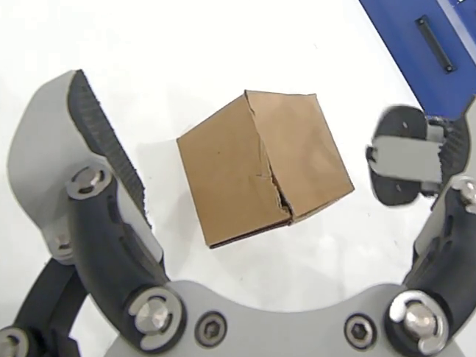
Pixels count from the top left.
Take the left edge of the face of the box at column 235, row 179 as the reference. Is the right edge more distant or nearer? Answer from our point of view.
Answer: Nearer
